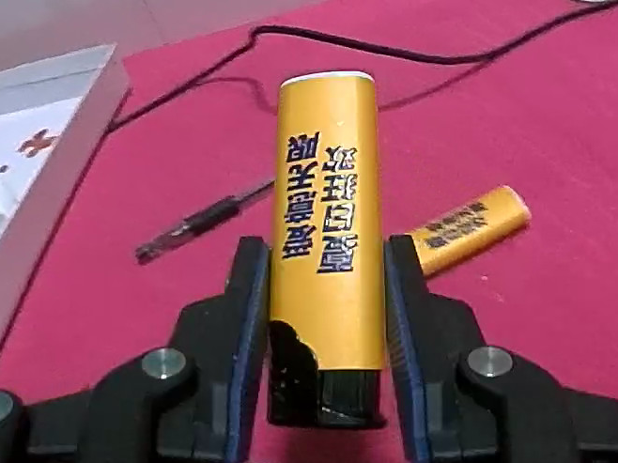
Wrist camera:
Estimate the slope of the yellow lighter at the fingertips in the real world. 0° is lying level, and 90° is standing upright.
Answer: 22 deg
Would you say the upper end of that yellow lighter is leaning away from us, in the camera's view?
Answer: Yes
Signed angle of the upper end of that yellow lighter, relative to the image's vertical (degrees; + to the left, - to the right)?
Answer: 0
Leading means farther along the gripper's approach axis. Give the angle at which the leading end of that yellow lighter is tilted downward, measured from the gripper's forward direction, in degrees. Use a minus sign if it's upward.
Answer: -44
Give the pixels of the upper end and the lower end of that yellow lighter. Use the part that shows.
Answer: [326, 72] and [326, 428]
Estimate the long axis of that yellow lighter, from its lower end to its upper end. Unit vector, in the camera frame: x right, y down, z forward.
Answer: [0.01, -0.95, 0.31]
